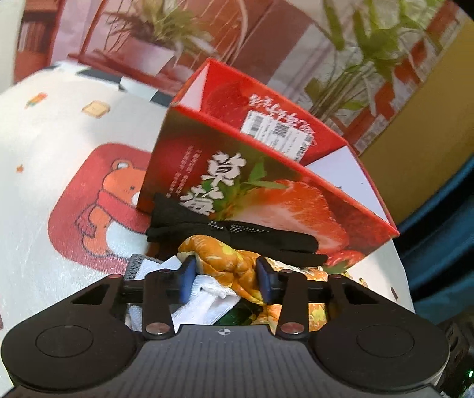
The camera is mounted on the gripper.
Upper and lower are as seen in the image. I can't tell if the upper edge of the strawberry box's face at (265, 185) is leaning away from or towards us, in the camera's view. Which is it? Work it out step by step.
Normal (right, down, forward): x=-0.03, y=0.68, z=-0.73
Result: towards us
